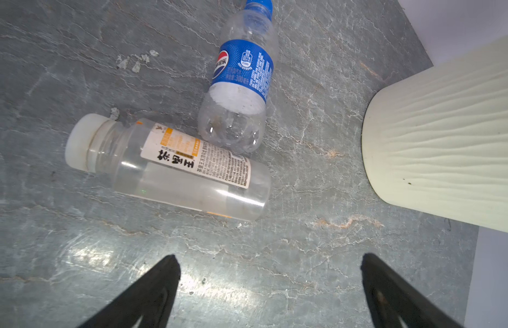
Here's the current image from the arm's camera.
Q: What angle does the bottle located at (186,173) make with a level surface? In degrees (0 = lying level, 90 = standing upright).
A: 2°.
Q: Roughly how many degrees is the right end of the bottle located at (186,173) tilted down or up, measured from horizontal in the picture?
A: 17° down.
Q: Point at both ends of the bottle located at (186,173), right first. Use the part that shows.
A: (268,198) and (68,136)
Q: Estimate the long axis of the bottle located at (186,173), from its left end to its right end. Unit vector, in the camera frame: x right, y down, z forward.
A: x=0.88, y=0.32, z=0.35
